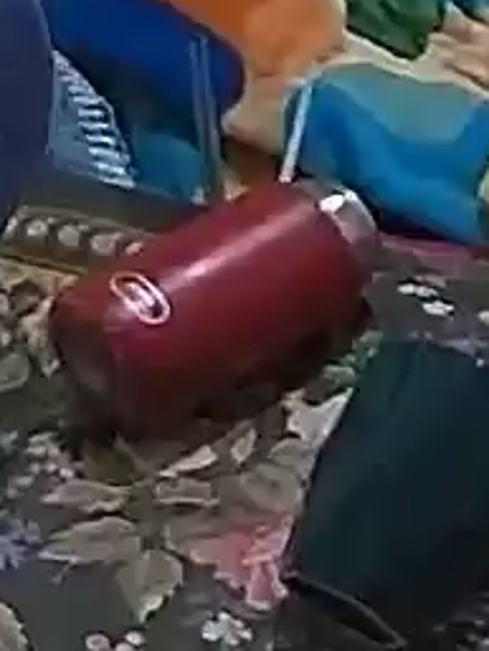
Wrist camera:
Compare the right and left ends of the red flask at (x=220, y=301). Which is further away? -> Right.
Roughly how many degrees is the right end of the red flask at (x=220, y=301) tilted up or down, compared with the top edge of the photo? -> 30 deg up.
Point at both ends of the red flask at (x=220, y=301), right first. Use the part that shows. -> (x=370, y=212) and (x=69, y=386)
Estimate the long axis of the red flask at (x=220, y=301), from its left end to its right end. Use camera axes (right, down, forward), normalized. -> [0.75, -0.48, 0.44]
